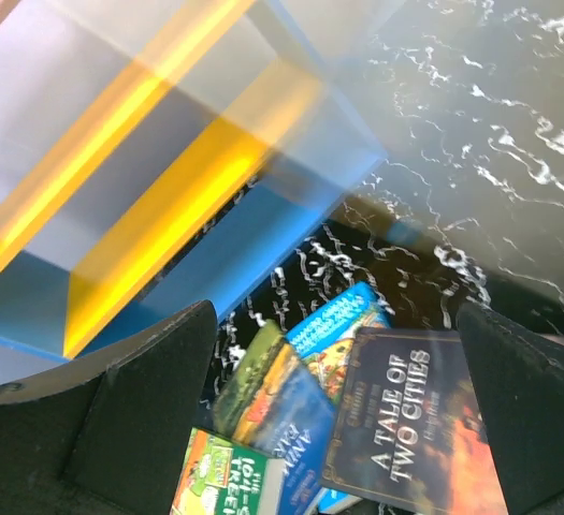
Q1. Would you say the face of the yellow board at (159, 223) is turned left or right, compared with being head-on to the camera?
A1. left

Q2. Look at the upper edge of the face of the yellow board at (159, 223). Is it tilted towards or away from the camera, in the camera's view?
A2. away

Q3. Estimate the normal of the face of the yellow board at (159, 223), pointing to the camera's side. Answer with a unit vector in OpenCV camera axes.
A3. [-0.64, -0.47, -0.61]

